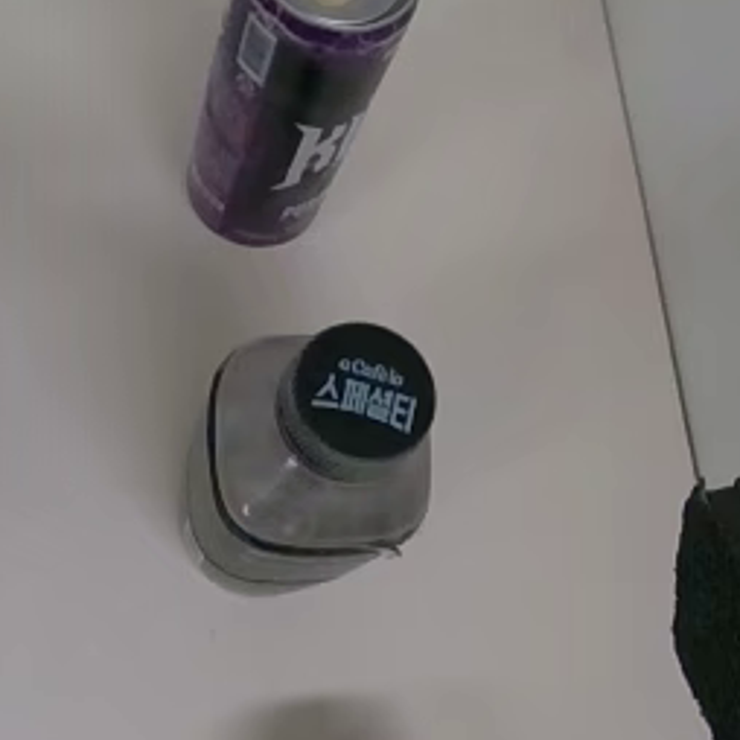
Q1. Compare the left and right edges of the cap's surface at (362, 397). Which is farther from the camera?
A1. the right edge

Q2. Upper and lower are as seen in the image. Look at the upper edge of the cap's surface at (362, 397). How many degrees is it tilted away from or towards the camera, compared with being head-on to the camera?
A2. 17 degrees away from the camera

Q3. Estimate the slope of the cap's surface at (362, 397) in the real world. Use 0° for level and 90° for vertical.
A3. 1 degree

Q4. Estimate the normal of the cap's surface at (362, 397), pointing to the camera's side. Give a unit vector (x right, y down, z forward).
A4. [0.25, -0.31, -0.92]

